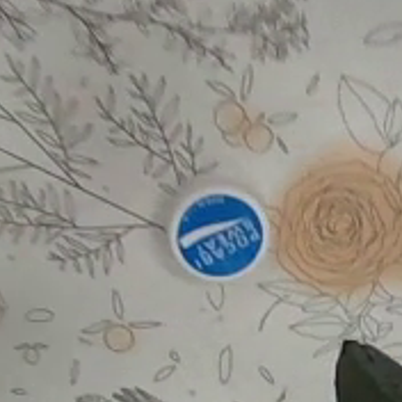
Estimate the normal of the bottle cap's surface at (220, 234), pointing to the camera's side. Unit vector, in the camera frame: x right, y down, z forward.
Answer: x=0.05, y=0.27, z=-0.96
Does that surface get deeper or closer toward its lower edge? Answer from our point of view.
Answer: Deeper
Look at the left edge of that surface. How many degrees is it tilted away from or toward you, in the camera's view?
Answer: Toward by 4°
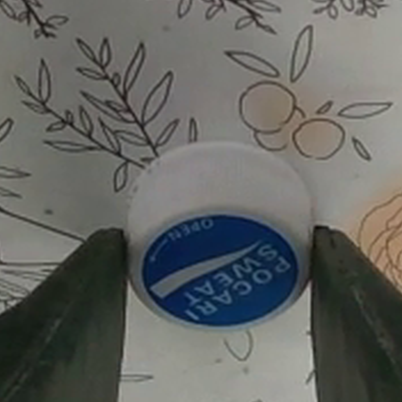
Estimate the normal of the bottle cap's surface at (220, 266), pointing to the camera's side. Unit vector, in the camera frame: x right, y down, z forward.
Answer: x=0.00, y=0.67, z=-0.74
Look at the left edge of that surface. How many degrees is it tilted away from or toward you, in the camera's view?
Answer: Toward by 2°
